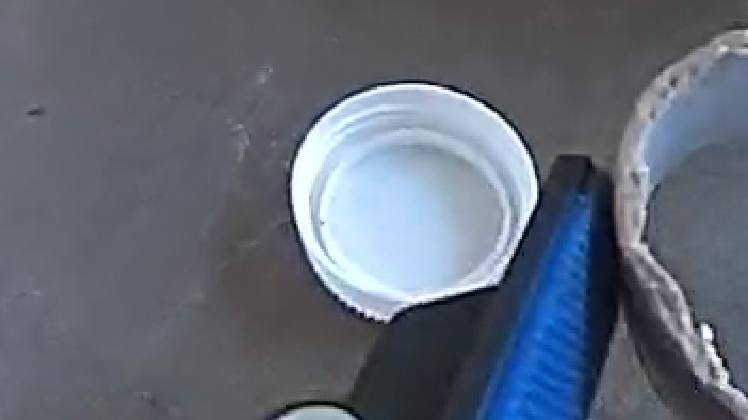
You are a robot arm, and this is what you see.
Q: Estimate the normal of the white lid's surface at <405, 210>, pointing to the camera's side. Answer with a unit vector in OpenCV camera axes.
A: [0.07, -0.45, -0.89]
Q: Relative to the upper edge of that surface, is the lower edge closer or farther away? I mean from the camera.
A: Closer
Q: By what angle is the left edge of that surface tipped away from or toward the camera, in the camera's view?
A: Toward by 6°
